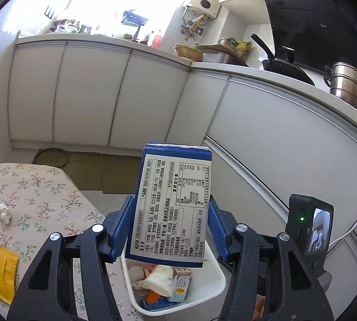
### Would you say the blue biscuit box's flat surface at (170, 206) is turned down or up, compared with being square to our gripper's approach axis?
up

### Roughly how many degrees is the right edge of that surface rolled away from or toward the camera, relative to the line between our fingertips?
0°

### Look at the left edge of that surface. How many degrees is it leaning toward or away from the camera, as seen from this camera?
1° toward

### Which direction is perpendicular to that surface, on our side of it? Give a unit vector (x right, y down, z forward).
(0.06, -0.35, -0.93)

